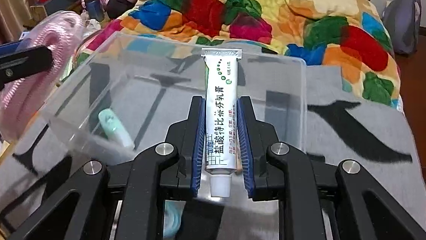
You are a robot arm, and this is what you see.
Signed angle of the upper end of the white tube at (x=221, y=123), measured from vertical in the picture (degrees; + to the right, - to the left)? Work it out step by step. Ends: upper (x=221, y=48); lower (x=221, y=196)
Result: 0
